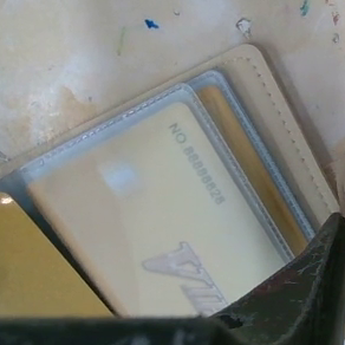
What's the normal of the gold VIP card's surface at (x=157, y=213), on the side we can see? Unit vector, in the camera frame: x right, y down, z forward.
x=-0.29, y=0.20, z=-0.94
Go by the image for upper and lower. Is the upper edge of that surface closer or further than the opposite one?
Closer
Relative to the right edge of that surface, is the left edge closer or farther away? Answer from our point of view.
Farther away
